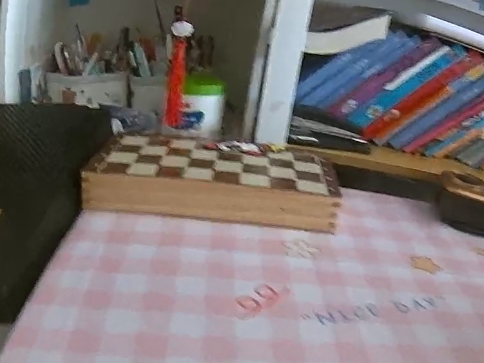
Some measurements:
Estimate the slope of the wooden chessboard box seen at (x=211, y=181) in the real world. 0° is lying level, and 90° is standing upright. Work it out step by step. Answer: Ends: left (x=83, y=168); right (x=340, y=201)
Axis, right to left (right, down, forward): [-0.99, -0.15, 0.02]
Up: [0.12, -0.91, -0.39]
Result: 1°.
